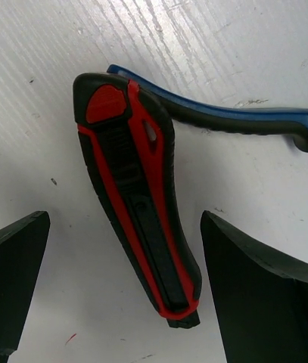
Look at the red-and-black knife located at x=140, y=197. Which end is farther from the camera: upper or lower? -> The lower end
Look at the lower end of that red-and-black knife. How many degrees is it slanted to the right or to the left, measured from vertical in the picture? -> 18° to the right
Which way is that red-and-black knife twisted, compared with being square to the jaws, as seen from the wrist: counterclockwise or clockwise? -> Counterclockwise
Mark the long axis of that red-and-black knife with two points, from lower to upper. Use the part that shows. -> x=183, y=329 and x=99, y=68
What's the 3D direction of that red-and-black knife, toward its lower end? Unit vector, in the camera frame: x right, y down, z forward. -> (0.24, 0.84, 0.49)
